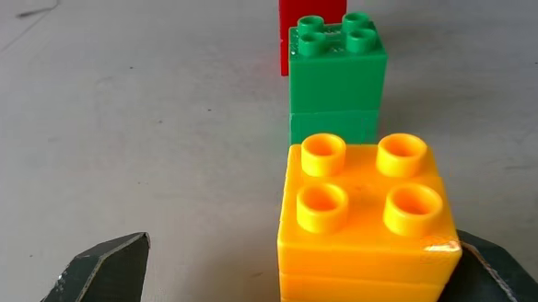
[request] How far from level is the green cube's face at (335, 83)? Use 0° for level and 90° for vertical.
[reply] 86°.
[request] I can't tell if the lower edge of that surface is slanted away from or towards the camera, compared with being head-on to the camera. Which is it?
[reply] Away from the camera.
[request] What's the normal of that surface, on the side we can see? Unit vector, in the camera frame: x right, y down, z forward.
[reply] [-0.02, 0.53, -0.85]
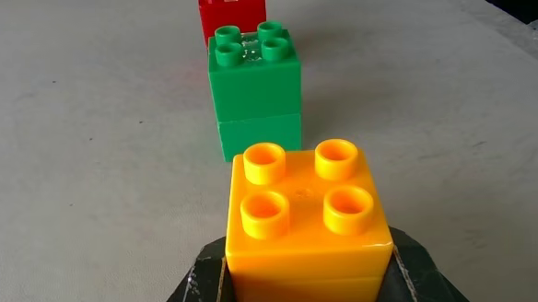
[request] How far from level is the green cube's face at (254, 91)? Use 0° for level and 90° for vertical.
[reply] 89°.
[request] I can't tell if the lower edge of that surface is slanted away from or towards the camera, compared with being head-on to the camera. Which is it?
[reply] Away from the camera.
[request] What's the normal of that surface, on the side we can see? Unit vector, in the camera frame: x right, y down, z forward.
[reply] [0.10, 0.58, -0.81]
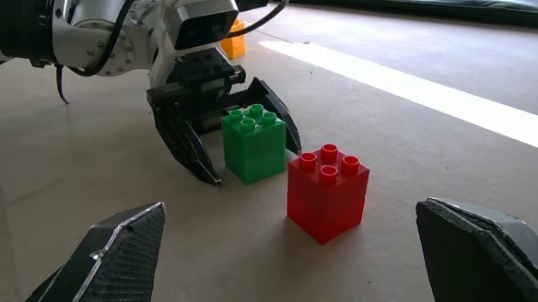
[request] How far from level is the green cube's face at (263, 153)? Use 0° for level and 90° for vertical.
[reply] 85°.
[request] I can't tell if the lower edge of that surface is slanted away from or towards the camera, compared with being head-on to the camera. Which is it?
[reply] Away from the camera.
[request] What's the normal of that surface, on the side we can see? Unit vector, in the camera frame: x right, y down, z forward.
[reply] [0.52, 0.38, -0.77]
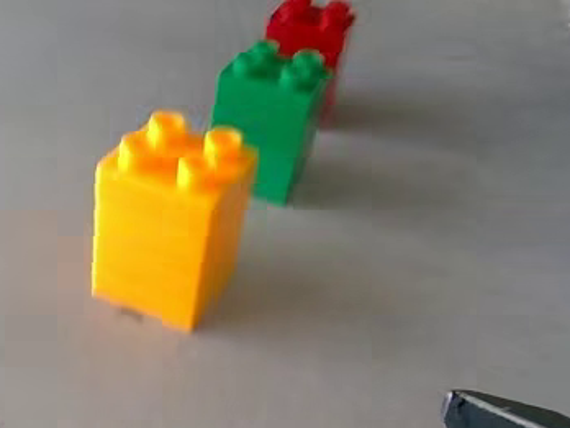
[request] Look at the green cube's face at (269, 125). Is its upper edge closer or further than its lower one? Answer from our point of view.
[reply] Closer.
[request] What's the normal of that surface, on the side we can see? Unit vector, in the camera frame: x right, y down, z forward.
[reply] [-0.15, 0.32, -0.93]
